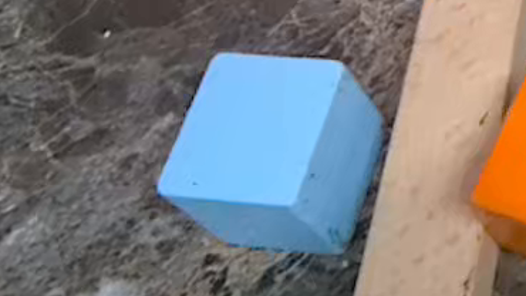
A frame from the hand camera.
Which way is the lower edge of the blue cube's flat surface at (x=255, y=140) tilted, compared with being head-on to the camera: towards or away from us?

Towards.

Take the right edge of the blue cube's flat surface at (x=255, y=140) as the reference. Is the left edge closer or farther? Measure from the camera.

Farther.

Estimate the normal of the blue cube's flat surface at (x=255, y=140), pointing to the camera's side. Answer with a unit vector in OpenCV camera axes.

(-0.41, -0.39, -0.83)

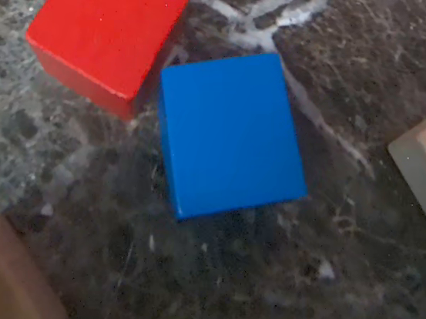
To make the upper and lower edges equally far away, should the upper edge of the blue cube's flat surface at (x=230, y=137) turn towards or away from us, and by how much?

Turn it towards us by 7 degrees.

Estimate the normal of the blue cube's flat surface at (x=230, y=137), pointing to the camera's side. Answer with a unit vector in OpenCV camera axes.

(0.12, -0.09, -0.99)

